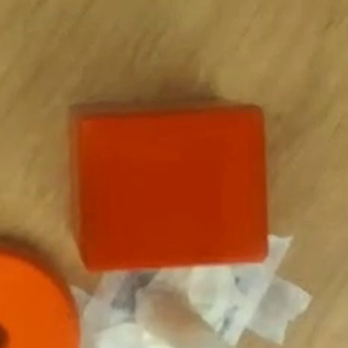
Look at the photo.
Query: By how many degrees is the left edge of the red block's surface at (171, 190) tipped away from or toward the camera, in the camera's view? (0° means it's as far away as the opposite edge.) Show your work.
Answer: Normal (right, down, forward): (0.19, 0.11, -0.98)
Result: 11 degrees toward
